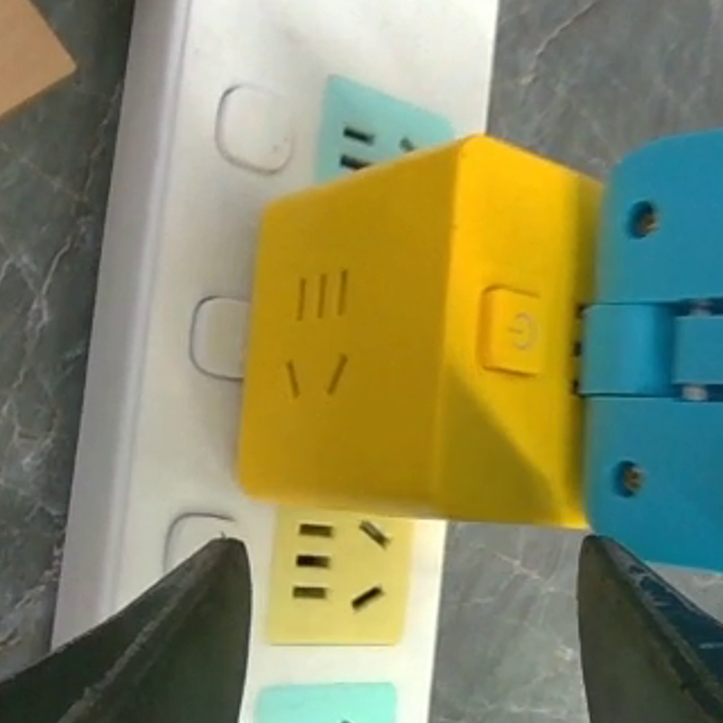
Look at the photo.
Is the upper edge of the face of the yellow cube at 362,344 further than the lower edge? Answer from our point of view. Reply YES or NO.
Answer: YES
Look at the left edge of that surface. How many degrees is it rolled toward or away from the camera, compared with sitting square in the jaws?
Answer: Away by 48°
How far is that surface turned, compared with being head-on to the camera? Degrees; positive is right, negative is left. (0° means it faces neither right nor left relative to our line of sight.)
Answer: -52
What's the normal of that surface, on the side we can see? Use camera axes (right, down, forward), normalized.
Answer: [-0.78, -0.09, -0.62]
